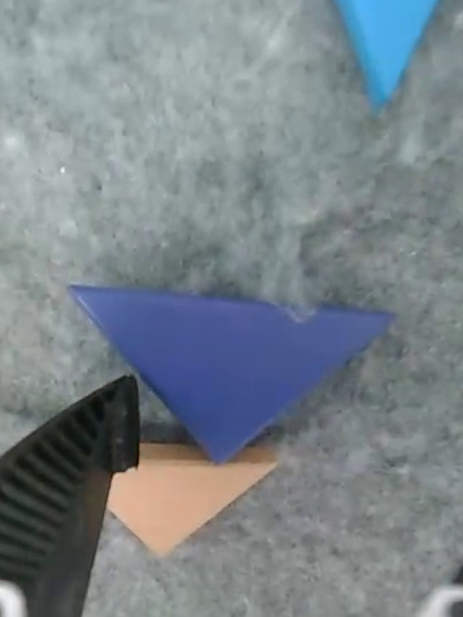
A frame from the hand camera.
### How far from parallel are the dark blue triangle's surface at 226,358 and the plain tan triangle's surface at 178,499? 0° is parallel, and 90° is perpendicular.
3 deg

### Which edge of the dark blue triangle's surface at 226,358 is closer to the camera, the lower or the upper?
upper

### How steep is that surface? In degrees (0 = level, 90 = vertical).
2 deg

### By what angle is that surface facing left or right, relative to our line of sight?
6 deg right

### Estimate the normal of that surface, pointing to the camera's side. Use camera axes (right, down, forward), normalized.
(0.12, 0.18, -0.98)

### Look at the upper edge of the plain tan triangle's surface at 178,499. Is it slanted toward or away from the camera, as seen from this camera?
toward

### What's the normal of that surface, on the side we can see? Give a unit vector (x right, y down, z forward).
(0.10, 0.23, -0.97)

